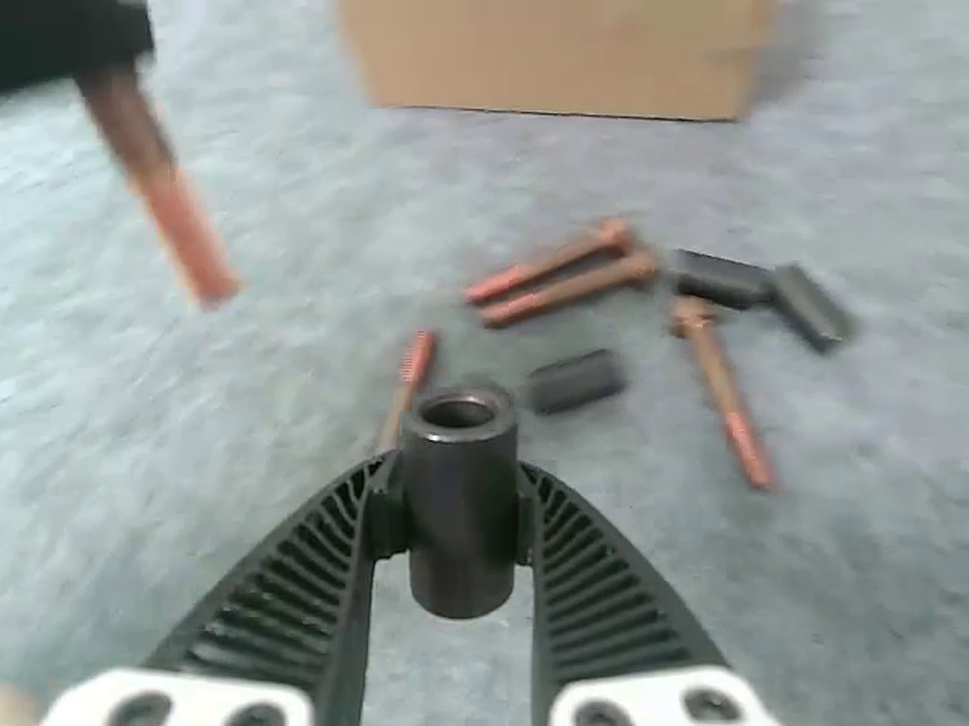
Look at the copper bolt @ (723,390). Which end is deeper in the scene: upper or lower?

The upper end

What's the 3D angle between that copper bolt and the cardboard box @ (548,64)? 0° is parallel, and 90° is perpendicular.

63 degrees

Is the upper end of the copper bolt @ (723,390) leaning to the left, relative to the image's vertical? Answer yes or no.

Yes

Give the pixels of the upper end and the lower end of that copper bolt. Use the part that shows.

(683,296) and (766,489)

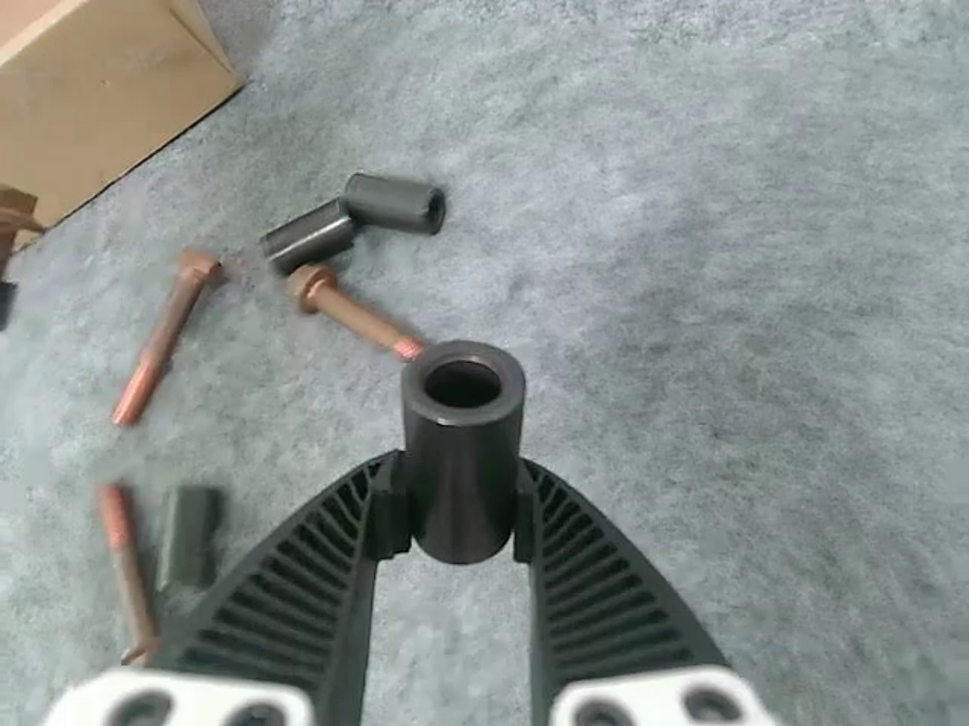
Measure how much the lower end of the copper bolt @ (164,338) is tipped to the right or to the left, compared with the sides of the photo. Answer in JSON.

{"direction": "left", "degrees": 25}

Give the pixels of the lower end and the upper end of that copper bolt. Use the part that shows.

(123,426) and (204,253)

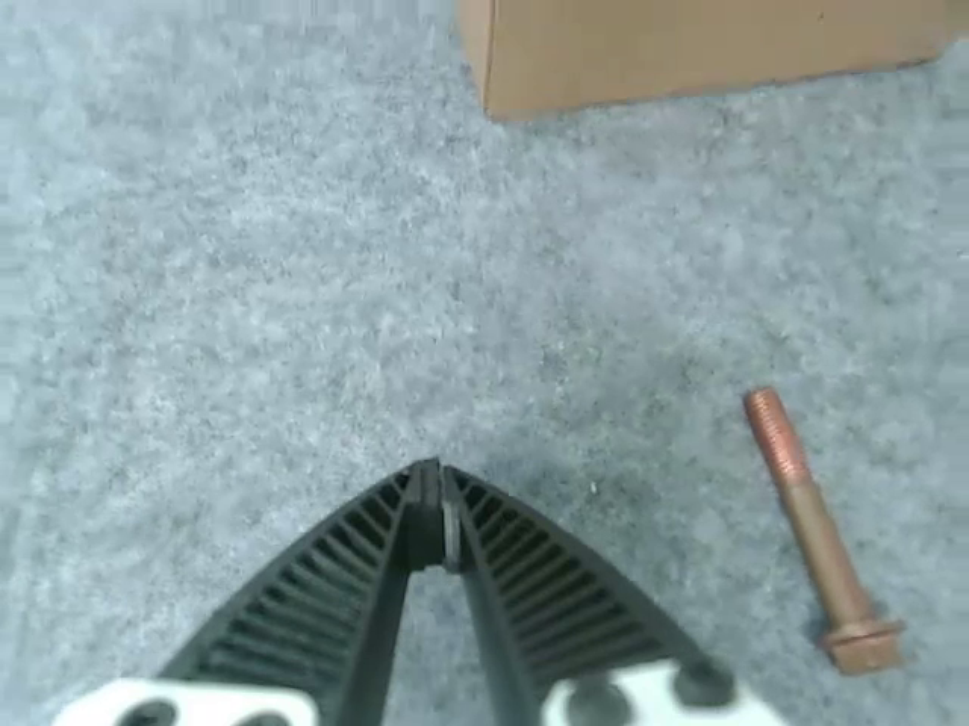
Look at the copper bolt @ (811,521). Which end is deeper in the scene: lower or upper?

The upper end

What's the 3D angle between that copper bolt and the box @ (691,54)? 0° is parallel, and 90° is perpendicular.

85 degrees

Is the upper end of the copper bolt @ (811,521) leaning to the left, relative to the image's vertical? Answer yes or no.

Yes

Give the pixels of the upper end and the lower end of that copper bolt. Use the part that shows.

(757,390) and (871,671)

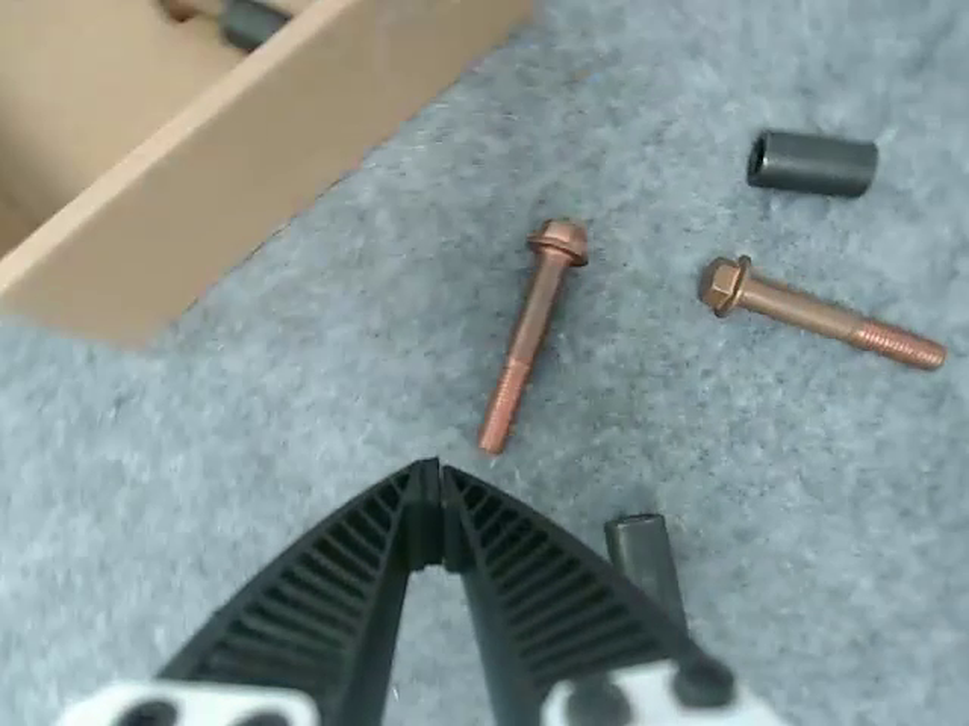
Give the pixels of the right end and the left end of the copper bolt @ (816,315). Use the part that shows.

(943,361) and (703,276)

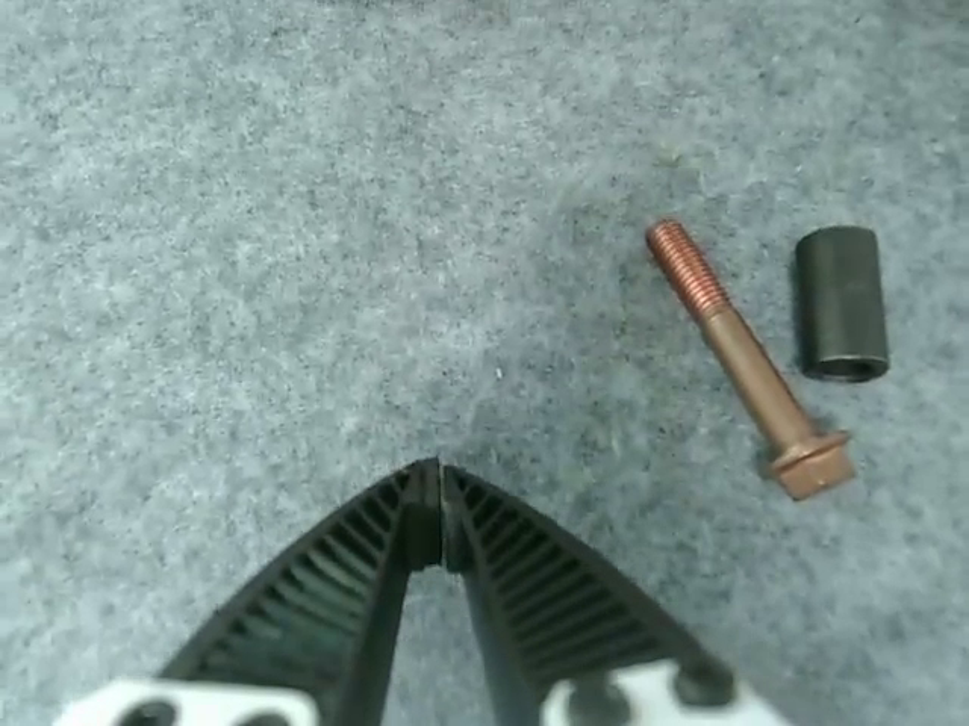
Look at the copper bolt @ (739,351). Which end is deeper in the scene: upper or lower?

The upper end

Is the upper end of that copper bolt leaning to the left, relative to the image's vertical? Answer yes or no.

Yes

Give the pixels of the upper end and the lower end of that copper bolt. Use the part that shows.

(659,222) and (826,490)

